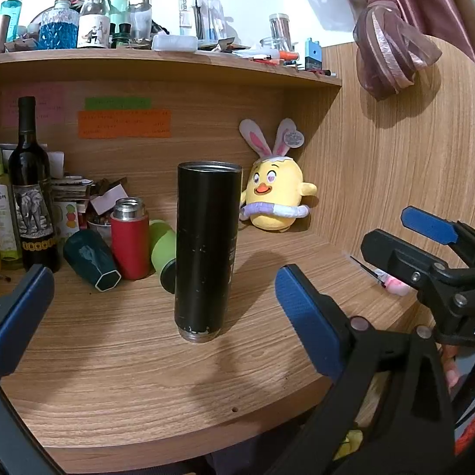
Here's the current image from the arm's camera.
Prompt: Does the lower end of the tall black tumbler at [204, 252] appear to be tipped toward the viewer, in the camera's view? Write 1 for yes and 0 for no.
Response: 0

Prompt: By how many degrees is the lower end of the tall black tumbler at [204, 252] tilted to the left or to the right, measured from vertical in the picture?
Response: Left by 4°

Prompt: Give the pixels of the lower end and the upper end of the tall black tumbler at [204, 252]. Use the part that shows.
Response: [196, 342] and [209, 160]

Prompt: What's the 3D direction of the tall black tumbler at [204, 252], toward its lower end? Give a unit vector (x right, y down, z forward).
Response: x=-0.09, y=0.92, z=0.39

